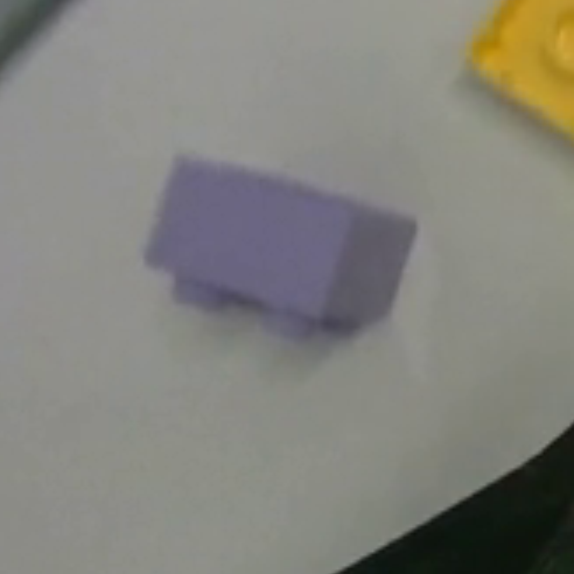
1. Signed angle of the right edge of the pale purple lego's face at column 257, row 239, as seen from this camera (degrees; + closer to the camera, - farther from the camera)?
24
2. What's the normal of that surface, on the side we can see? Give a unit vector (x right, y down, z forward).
[-0.39, -0.05, -0.92]
